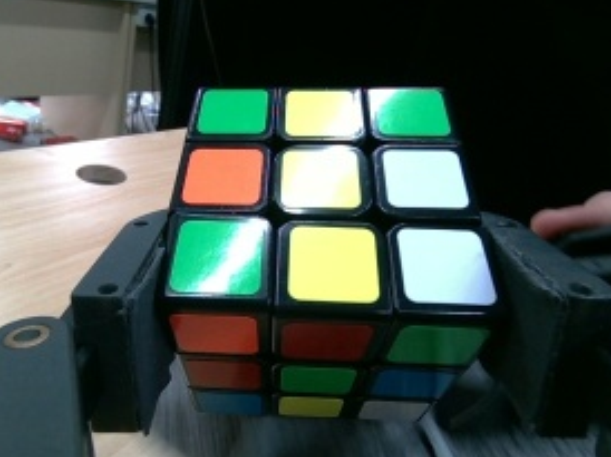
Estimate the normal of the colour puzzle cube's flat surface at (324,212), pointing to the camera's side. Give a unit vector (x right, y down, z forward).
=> [0.05, -0.56, -0.83]
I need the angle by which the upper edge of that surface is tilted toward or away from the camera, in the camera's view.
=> Away by 36 deg.
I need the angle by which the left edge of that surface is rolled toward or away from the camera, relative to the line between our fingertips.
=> Away by 1 deg.
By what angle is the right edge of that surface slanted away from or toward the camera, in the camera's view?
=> Away by 6 deg.
